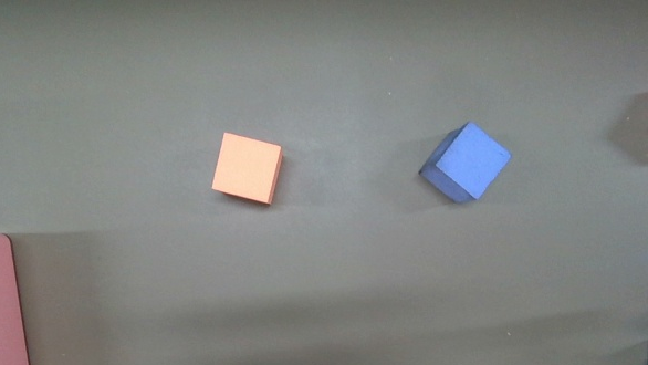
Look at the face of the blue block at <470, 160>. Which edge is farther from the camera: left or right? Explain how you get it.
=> Normal (right, down, forward): (0.07, -0.08, -0.99)
Result: Right
